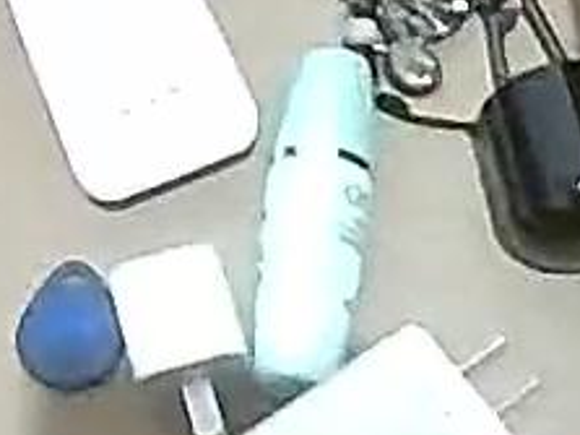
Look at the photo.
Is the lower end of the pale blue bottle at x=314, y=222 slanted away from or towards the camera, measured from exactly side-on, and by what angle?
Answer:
towards by 28 deg
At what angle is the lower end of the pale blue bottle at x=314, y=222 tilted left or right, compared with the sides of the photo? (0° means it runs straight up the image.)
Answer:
left by 8 deg
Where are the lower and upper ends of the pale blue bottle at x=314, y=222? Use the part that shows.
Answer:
x=290, y=399 and x=338, y=44
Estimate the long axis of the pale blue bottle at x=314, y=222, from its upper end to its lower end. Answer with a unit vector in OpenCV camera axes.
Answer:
[-0.12, 0.88, -0.47]
